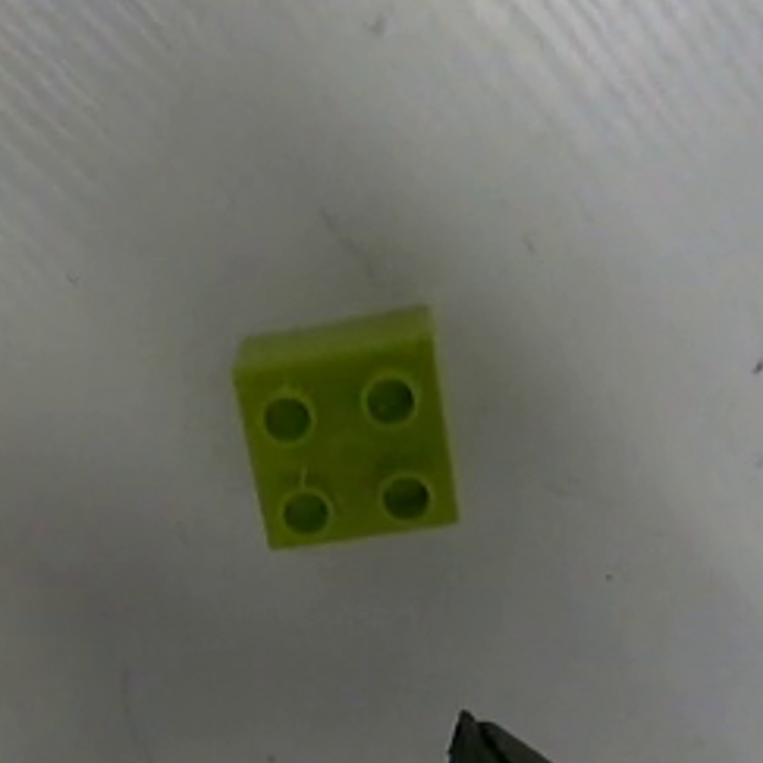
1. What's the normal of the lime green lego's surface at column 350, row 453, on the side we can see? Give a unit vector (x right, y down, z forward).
[0.00, 0.28, -0.96]
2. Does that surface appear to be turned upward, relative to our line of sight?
no
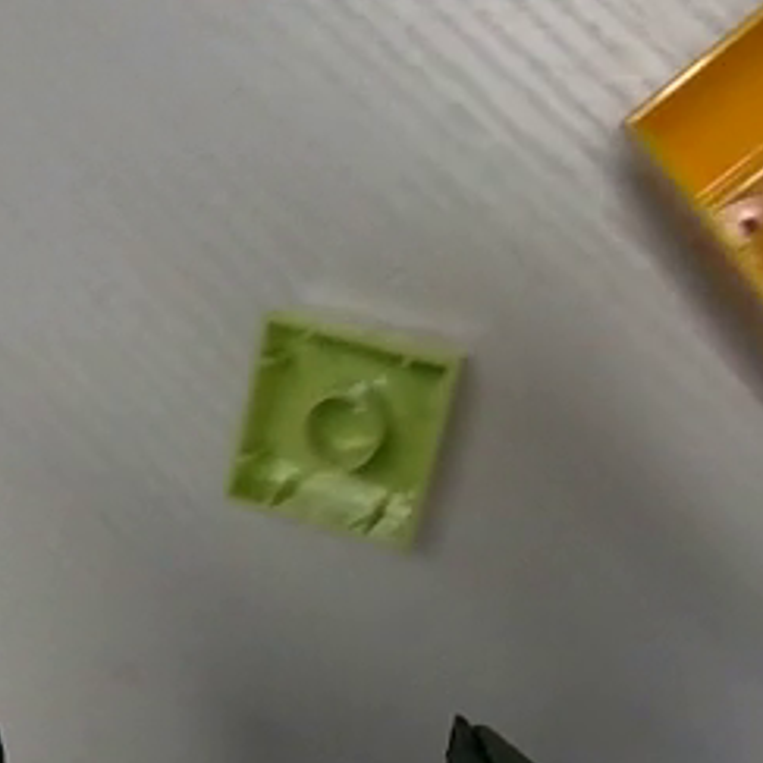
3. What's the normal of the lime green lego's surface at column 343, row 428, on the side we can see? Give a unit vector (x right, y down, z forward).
[-0.19, 0.16, -0.97]
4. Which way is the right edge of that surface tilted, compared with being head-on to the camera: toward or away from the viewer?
toward the viewer
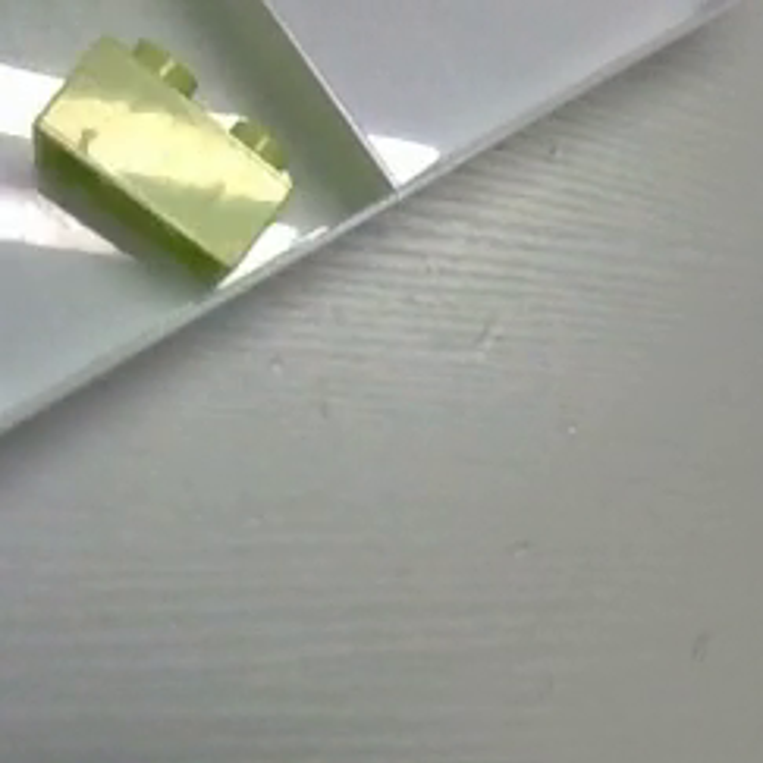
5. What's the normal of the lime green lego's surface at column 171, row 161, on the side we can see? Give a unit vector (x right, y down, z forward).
[0.19, -0.08, -0.98]
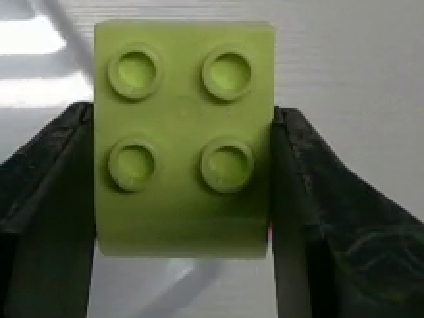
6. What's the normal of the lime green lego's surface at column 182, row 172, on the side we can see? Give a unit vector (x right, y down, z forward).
[0.00, 0.32, -0.95]
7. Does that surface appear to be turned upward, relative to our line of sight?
no
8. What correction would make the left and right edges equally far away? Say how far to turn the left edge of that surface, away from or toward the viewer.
turn it 2 degrees toward the viewer
